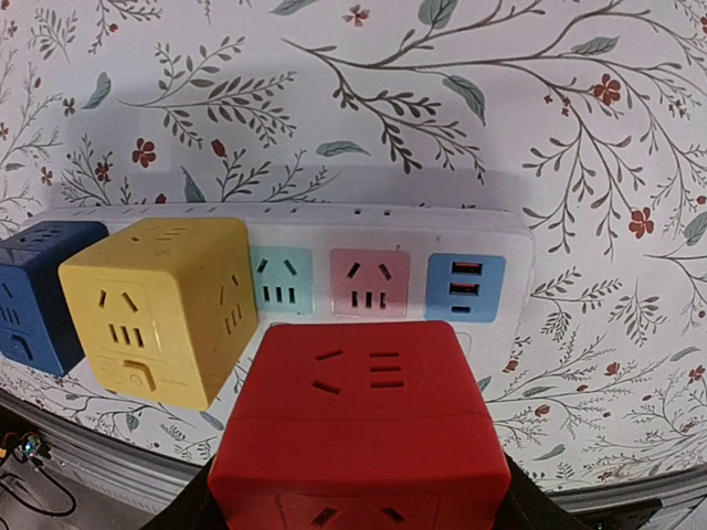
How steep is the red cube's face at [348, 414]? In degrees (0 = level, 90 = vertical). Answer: 89°.
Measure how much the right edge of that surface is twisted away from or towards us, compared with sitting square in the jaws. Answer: 0°.
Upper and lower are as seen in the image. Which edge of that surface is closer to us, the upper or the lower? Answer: Lower.
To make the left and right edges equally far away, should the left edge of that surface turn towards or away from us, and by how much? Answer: Turn it towards us by 2°.
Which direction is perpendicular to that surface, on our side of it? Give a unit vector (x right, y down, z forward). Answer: x=-0.02, y=-0.92, z=-0.40
